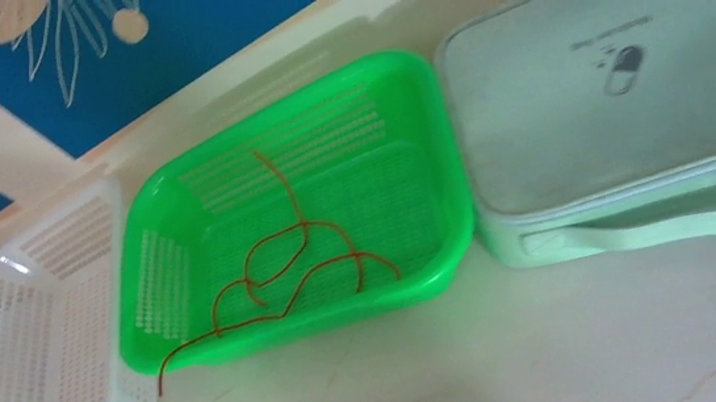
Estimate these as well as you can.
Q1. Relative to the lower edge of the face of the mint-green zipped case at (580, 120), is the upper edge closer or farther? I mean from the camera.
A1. farther

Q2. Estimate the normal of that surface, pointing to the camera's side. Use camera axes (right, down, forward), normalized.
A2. x=-0.39, y=-0.51, z=-0.77

